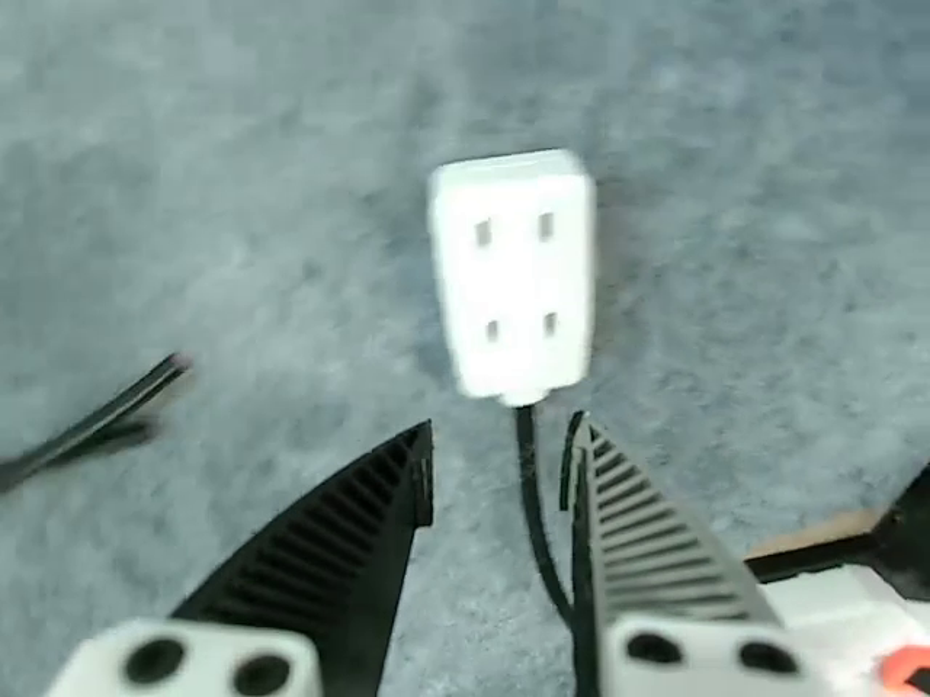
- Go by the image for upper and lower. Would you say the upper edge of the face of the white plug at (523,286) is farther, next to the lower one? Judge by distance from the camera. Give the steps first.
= Normal (right, down, forward): [0.04, 0.57, -0.82]
Result: No.
